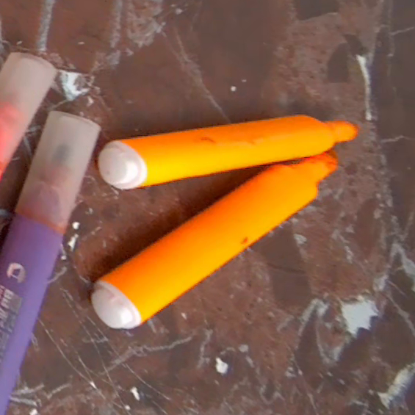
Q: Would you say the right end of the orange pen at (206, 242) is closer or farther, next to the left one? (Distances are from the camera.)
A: farther
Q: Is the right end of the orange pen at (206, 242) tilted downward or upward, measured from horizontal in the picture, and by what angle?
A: 35 deg up
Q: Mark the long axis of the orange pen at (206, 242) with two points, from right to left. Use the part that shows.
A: (332, 154) and (99, 316)
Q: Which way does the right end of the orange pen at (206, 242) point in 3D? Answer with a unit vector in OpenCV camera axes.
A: (0.55, -0.47, 0.69)
